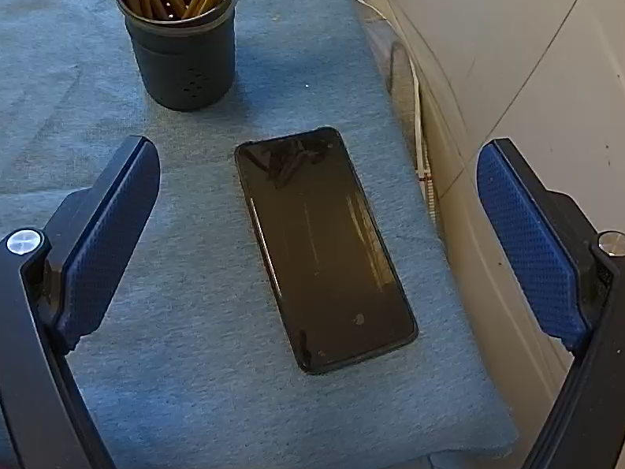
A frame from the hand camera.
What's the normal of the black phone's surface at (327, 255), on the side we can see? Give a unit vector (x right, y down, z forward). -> [0.10, -0.28, -0.95]
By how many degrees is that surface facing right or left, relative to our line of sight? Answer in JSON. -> {"direction": "right", "degrees": 7}
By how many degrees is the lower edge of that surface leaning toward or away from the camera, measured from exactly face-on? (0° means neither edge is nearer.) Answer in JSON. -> {"direction": "toward", "degrees": 14}
